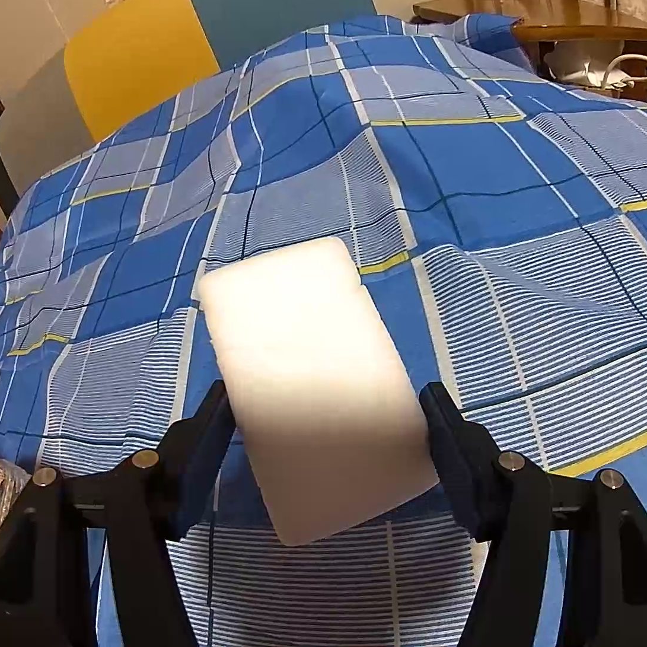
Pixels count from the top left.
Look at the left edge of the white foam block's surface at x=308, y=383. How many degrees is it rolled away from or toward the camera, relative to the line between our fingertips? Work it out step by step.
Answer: Normal (right, down, forward): x=0.01, y=-0.42, z=-0.91
Line between the fingertips: x=1.00, y=0.00, z=-0.01
Result: 1 deg toward
